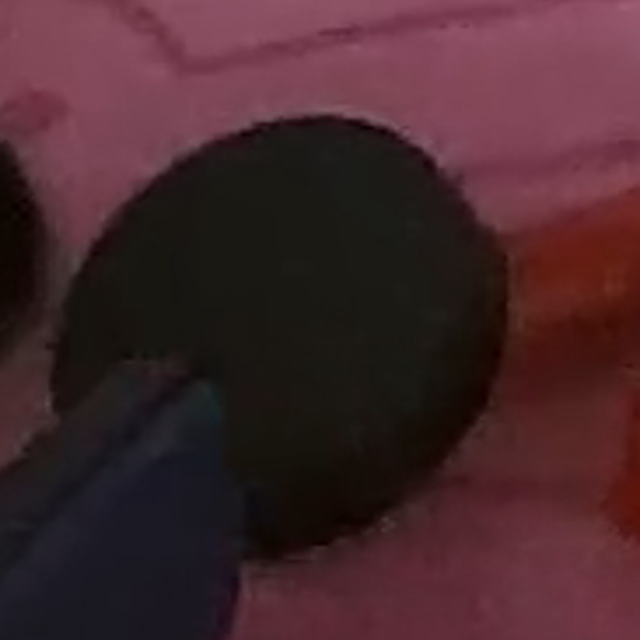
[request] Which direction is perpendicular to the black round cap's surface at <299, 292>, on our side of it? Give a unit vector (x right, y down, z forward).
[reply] (-0.33, -0.50, -0.80)
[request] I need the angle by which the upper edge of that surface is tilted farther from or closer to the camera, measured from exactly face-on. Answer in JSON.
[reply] {"direction": "farther", "degrees": 33}
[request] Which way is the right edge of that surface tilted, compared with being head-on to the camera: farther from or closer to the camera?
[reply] closer
